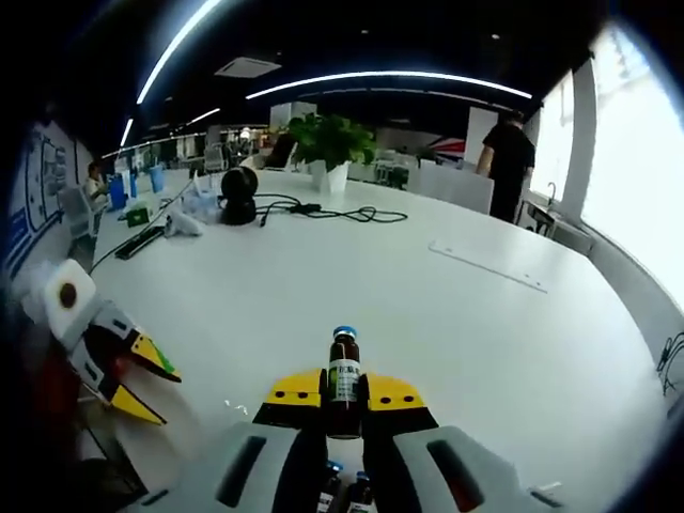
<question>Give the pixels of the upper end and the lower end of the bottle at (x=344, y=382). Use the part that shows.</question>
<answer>(x=346, y=326) and (x=343, y=438)</answer>
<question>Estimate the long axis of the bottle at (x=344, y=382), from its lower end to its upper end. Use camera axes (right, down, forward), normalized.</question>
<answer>x=0.04, y=-0.50, z=0.86</answer>
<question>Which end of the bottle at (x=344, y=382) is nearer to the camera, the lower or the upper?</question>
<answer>the lower end</answer>
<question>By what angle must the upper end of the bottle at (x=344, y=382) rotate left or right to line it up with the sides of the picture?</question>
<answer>turn it left by 2 degrees</answer>
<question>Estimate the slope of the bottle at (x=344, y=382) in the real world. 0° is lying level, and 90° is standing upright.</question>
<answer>2 degrees</answer>
